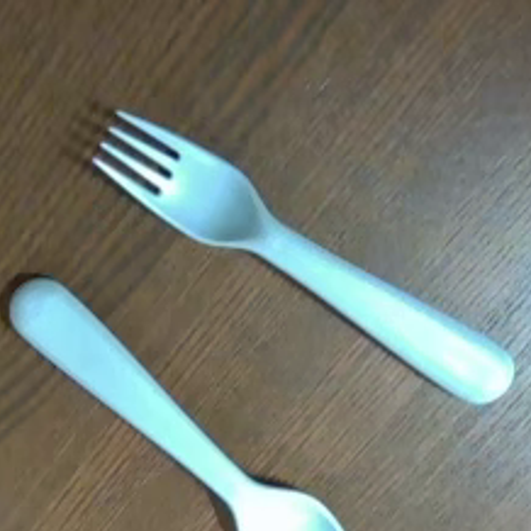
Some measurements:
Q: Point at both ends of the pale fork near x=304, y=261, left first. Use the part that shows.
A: x=106, y=135 and x=505, y=390
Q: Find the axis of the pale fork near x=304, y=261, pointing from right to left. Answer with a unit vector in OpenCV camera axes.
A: x=-0.83, y=-0.52, z=-0.19
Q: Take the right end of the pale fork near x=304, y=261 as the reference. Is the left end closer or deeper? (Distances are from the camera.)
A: closer
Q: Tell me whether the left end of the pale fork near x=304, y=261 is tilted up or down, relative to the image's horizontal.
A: up
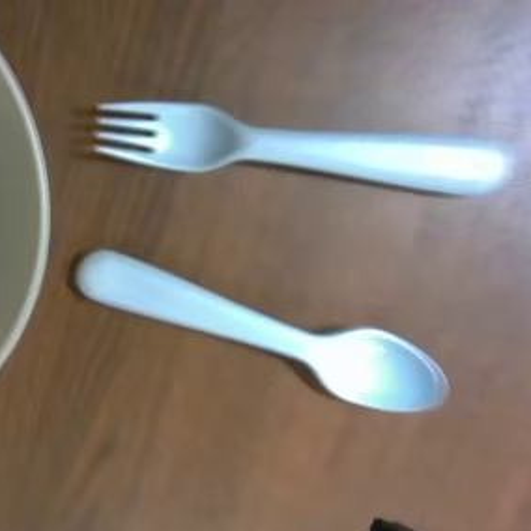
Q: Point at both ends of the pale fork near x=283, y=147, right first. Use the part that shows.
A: x=509, y=172 and x=95, y=127
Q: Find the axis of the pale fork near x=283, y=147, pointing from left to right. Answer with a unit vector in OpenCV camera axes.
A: x=0.95, y=0.13, z=0.28
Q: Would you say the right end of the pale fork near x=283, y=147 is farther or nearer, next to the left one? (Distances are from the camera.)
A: farther
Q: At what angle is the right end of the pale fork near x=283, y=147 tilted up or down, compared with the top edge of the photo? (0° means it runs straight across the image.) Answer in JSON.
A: {"direction": "down", "degrees": 6}
